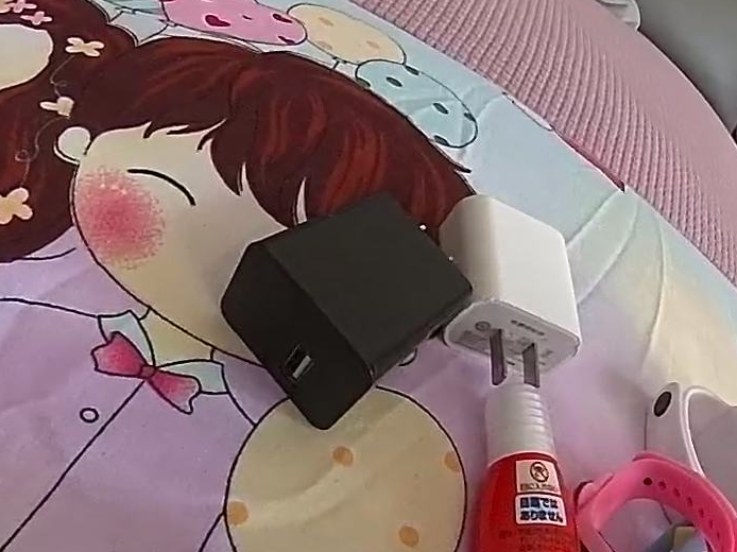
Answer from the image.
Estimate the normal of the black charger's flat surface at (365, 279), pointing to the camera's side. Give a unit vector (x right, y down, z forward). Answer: x=0.47, y=-0.59, z=-0.65
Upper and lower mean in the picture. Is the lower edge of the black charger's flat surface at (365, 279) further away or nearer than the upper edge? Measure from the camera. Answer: nearer
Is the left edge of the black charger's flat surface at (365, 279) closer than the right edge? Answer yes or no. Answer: yes
